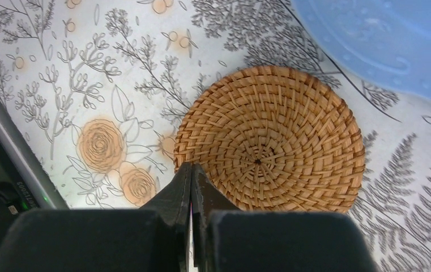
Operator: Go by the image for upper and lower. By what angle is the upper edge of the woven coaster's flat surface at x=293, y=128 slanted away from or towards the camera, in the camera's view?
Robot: towards by 6 degrees
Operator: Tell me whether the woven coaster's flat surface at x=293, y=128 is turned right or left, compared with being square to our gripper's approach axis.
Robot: left
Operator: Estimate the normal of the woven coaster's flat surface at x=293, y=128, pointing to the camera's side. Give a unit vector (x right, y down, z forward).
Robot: (-0.18, 0.14, -0.97)
